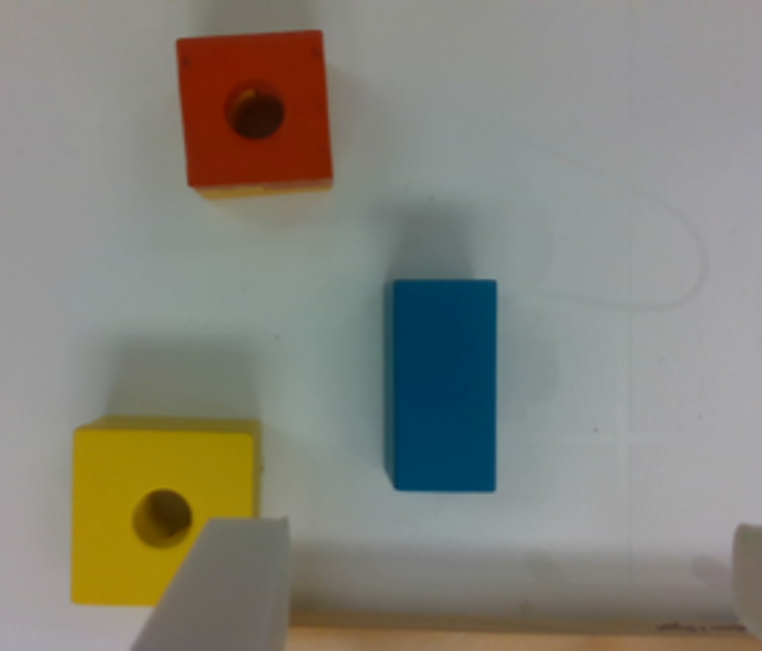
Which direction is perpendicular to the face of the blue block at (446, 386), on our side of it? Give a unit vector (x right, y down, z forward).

[0.05, 0.05, -1.00]

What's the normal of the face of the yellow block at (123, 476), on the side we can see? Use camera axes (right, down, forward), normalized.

[0.05, 0.03, -1.00]

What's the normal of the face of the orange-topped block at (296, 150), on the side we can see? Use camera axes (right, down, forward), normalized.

[0.06, 0.05, -1.00]

